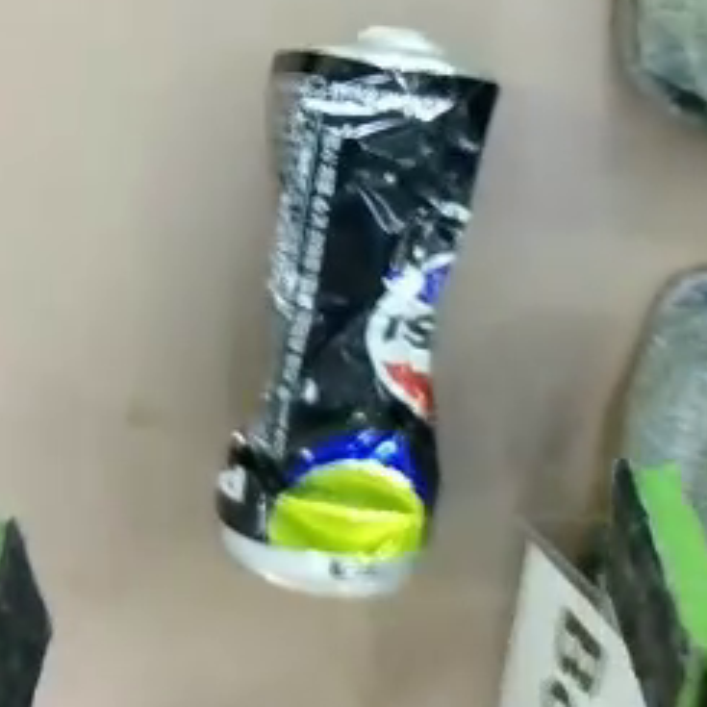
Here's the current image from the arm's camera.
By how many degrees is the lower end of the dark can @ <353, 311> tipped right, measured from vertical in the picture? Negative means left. -6
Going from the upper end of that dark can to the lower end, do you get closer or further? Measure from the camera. further
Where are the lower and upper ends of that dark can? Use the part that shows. <319, 593> and <382, 28>
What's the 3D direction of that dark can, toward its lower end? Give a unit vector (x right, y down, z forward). x=-0.11, y=0.96, z=0.27
